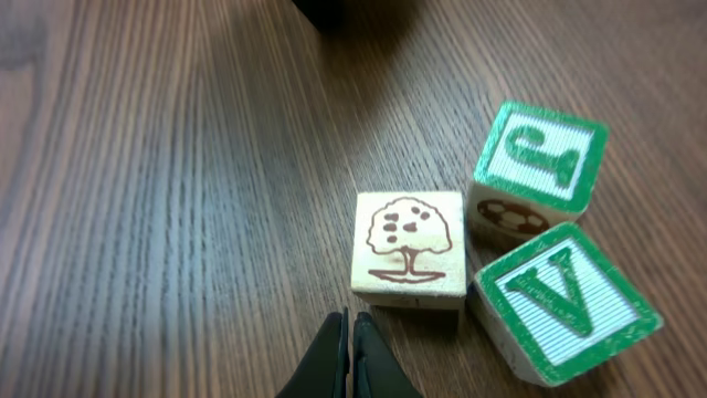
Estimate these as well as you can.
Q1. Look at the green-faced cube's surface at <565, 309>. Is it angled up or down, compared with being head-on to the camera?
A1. up

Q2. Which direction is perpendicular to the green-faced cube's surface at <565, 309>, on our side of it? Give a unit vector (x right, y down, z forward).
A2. (-0.21, -0.39, -0.90)

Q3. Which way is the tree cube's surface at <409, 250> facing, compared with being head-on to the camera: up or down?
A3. up

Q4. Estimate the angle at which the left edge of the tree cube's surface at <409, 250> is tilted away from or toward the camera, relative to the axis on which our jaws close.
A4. 11 deg away from the camera

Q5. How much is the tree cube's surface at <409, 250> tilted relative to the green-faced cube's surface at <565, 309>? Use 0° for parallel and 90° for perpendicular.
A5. 2 deg

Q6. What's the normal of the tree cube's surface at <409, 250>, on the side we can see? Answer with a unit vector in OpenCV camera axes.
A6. (-0.19, -0.37, -0.91)

